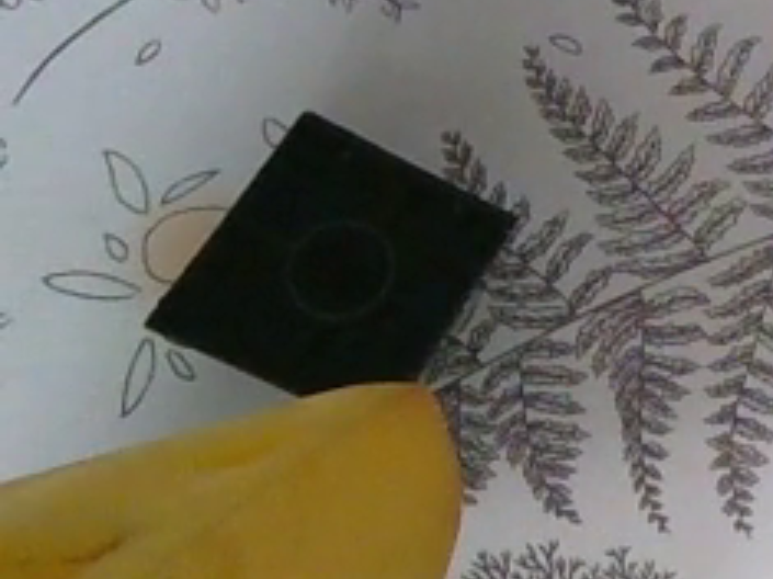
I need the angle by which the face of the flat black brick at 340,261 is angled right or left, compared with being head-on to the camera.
left by 7 degrees
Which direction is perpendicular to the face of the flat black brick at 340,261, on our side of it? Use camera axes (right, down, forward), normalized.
x=-0.09, y=-0.10, z=-0.99
